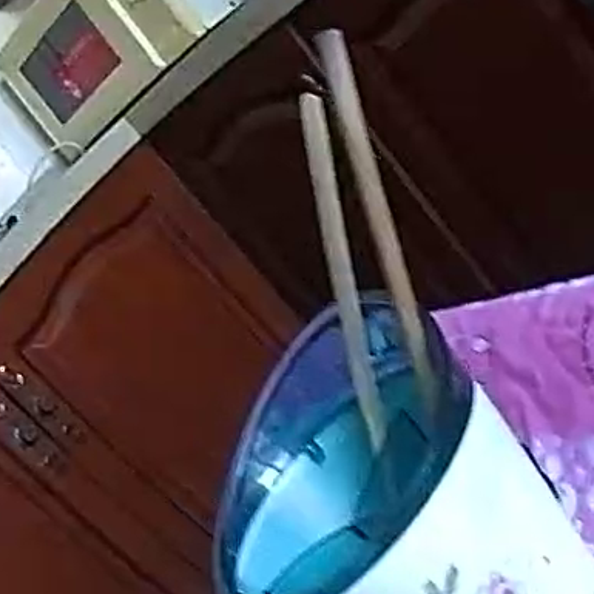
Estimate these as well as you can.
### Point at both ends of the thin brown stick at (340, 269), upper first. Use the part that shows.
(310, 87) and (380, 450)

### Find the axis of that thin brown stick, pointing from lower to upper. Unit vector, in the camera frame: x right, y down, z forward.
x=-0.22, y=-0.97, z=-0.02

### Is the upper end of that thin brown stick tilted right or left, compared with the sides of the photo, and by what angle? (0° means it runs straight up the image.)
11 degrees left

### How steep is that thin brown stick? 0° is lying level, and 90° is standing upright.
59 degrees

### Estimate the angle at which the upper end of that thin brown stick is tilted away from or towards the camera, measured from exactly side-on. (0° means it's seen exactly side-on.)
0 degrees

